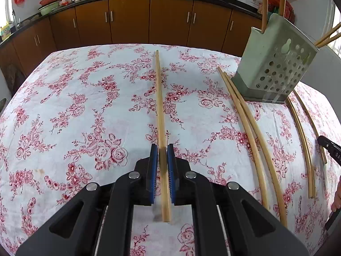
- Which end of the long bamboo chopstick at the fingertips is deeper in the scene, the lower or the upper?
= Upper.
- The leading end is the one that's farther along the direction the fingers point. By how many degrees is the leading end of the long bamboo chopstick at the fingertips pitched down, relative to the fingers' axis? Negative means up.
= -37
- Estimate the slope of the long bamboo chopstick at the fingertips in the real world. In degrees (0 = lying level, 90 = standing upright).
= 0°.
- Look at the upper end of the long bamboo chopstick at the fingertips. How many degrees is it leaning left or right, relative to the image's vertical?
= 3° left.
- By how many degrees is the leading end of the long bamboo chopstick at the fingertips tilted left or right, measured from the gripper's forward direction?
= 3° left.
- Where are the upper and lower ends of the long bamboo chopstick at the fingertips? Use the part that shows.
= (157, 50) and (166, 221)
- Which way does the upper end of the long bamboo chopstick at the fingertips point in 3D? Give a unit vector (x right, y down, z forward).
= (-0.08, -0.85, 0.53)
